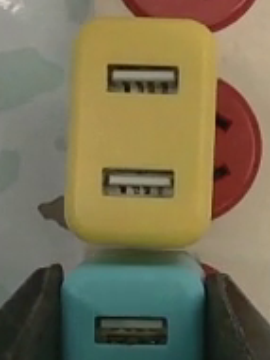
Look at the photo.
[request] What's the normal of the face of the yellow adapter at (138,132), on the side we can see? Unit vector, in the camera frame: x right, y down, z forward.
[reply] x=-0.01, y=-0.05, z=-1.00
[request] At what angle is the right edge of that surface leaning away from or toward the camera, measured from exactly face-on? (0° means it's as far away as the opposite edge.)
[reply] Toward by 1°
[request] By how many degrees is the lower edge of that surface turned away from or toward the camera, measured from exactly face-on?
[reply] Toward by 7°
